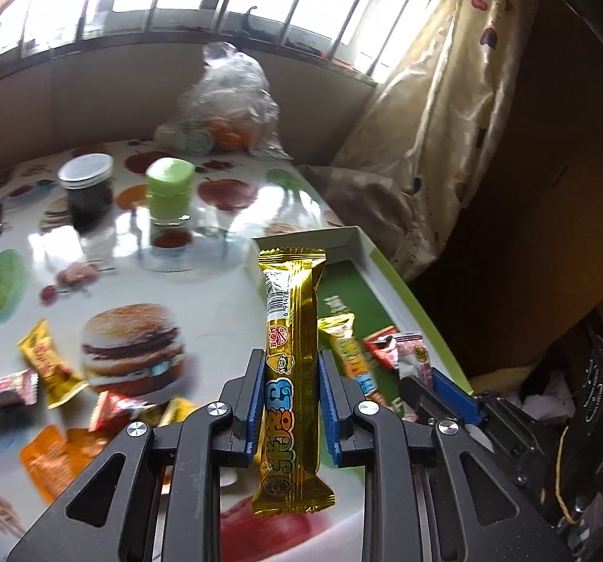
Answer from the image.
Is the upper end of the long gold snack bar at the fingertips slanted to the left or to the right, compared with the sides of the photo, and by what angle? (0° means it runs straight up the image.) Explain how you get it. Ends: upper (292, 248); lower (291, 517)
Result: 0 degrees
